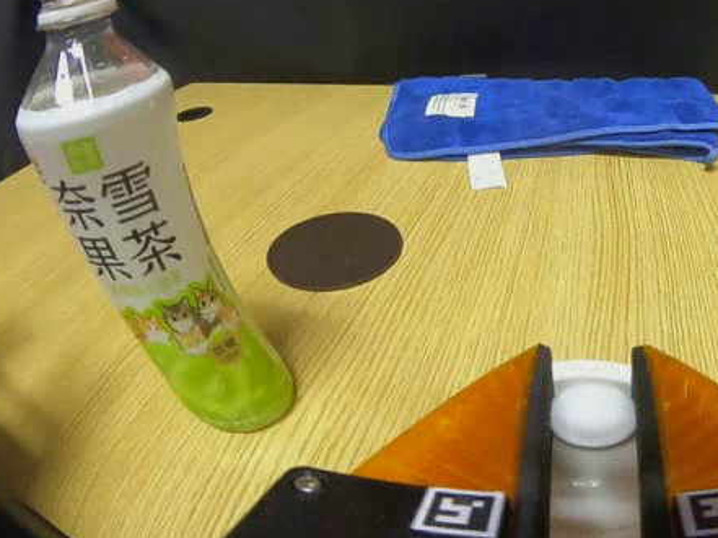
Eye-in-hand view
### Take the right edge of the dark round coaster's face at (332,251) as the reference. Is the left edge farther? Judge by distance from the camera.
Yes

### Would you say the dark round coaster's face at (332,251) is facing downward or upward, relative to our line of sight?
Up

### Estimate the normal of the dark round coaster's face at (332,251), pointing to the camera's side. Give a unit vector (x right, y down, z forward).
[-0.18, -0.79, -0.59]

